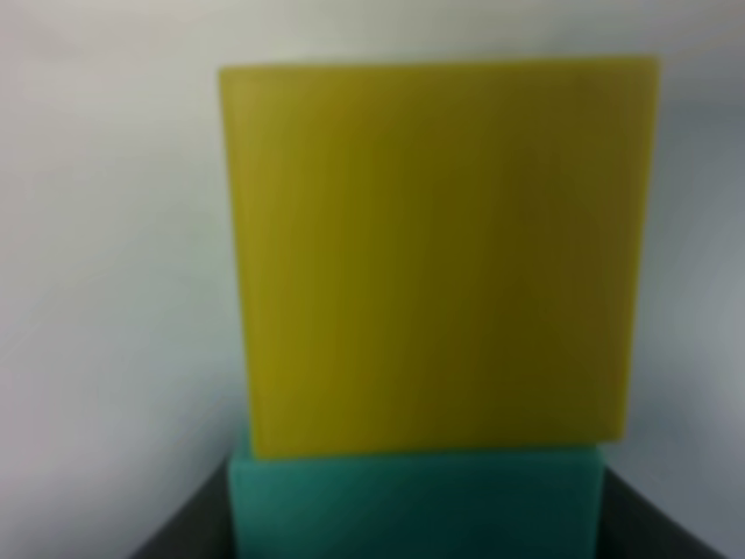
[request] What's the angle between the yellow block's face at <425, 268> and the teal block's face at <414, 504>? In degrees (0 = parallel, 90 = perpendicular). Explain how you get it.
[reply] Normal (right, down, forward): [0.04, 0.35, -0.94]
Other normal: [0.00, 0.27, -0.96]
Result: 5°
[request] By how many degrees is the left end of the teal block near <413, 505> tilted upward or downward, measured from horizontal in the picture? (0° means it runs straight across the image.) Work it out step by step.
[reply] Ends: left <226, 505>; right <606, 507>
Result: 0°
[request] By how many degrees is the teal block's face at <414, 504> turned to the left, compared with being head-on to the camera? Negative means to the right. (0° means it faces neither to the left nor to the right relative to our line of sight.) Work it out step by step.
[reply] Normal (right, down, forward): [0.00, 0.27, -0.96]
Result: -3
